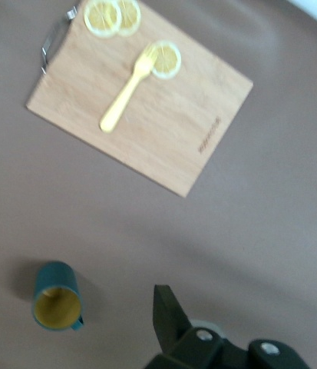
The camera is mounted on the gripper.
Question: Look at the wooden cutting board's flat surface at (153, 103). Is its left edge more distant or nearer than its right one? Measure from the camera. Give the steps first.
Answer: Normal (right, down, forward): x=0.36, y=0.20, z=-0.91
Result: Nearer

